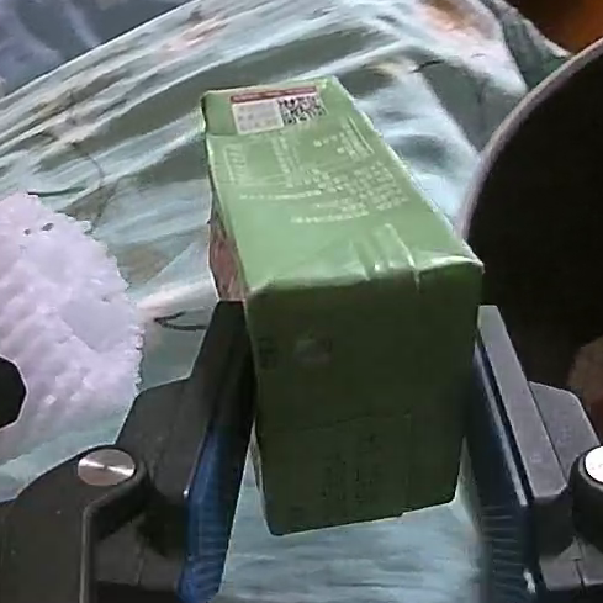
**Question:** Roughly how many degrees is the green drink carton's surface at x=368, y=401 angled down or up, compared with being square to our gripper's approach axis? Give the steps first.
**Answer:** Normal (right, down, forward): (0.06, 0.56, -0.83)
Fingers: (0.05, -0.47, 0.88)
Result: 6 degrees down.

